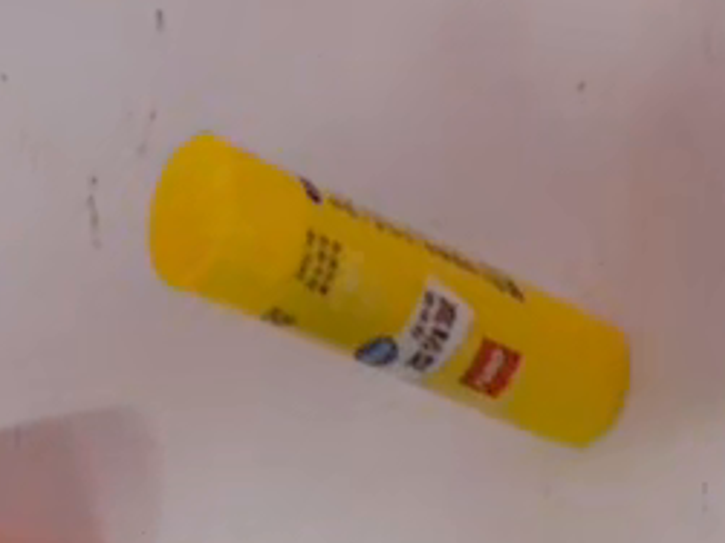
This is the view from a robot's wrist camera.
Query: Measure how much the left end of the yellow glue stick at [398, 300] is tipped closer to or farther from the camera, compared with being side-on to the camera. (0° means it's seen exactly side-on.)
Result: 35° closer.
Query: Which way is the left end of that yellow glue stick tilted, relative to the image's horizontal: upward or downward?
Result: Up.
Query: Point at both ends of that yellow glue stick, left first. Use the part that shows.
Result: [154, 192] and [625, 400]
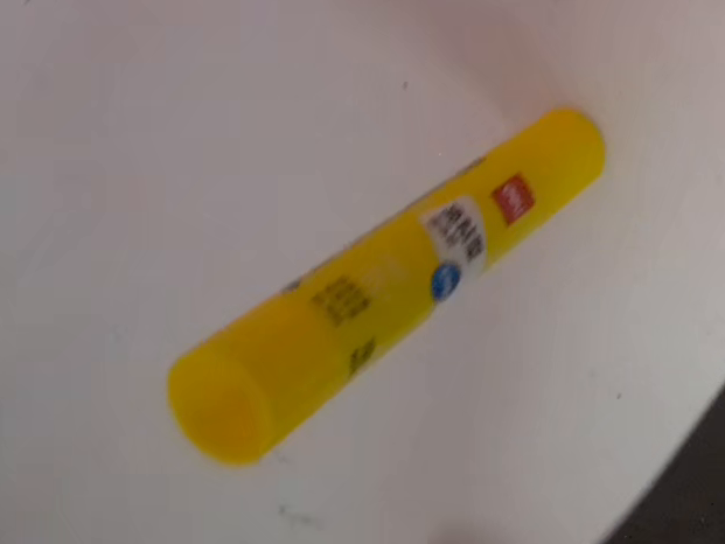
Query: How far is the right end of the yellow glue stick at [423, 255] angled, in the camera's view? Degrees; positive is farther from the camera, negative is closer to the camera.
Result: 32
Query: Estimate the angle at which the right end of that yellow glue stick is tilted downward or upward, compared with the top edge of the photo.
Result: 37° up.
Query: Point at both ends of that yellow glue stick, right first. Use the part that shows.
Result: [596, 124] and [184, 437]
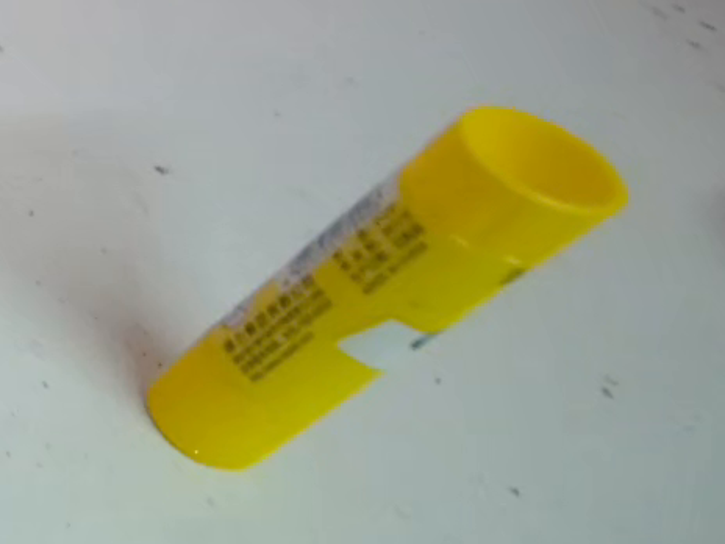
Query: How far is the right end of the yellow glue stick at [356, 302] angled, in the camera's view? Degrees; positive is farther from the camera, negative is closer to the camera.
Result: -34
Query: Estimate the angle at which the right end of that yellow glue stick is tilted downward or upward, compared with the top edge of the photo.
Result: 38° up.
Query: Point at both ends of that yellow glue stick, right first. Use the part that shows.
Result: [570, 134] and [174, 445]
